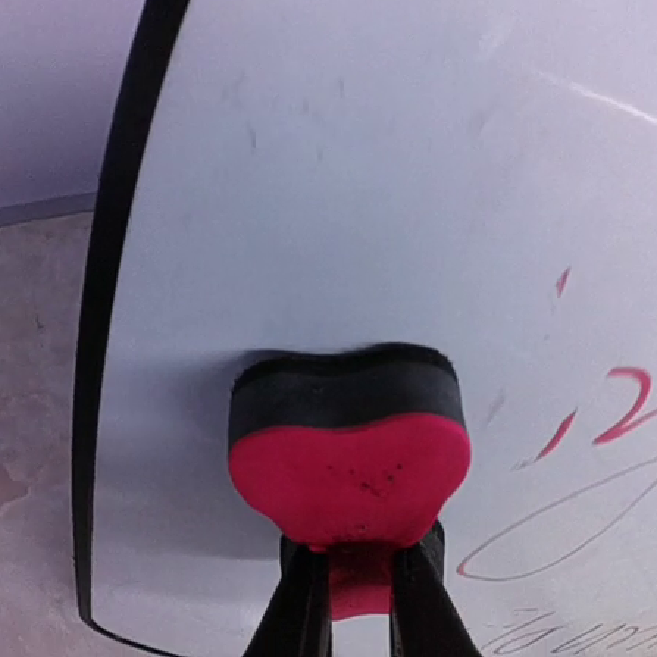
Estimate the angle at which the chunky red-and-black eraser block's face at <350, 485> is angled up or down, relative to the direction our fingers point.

1 deg down.

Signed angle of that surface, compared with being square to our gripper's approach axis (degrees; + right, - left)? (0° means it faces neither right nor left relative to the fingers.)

1

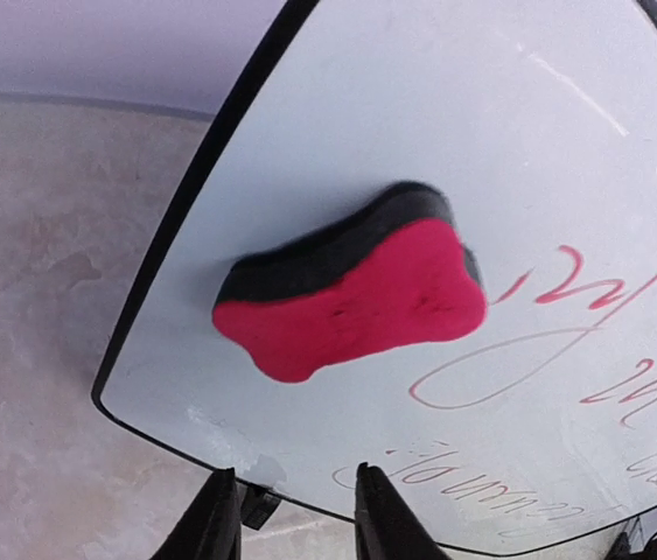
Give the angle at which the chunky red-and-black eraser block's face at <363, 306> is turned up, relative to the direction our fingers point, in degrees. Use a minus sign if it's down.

-14

